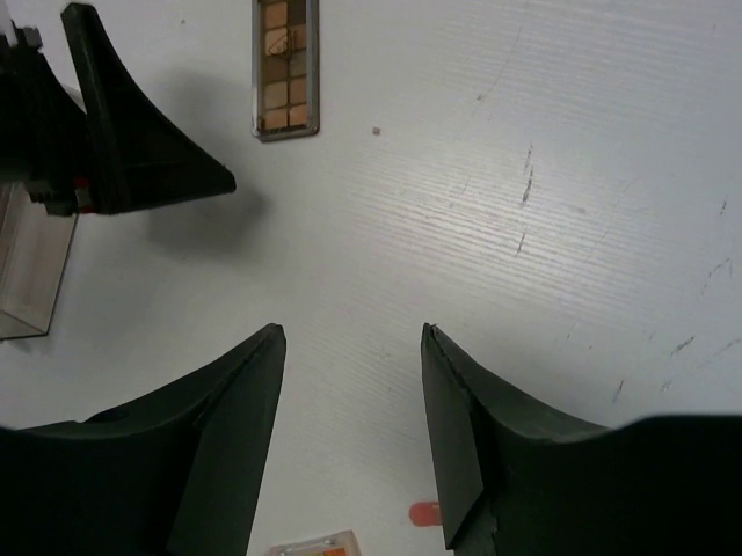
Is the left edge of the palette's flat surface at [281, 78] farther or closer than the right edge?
Farther
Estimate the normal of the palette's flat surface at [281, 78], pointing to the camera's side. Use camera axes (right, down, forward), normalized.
(-0.38, -0.04, -0.92)
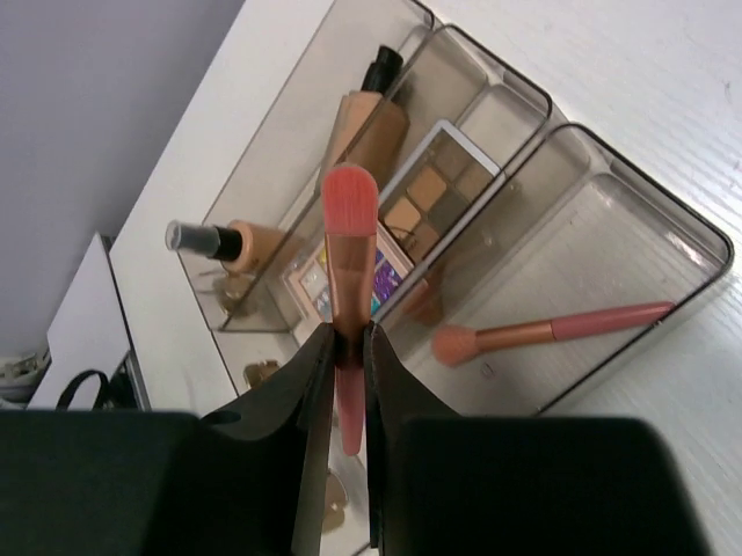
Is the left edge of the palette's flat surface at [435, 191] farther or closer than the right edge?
Farther
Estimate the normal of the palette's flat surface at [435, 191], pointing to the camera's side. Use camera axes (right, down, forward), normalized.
(-0.60, -0.07, -0.80)
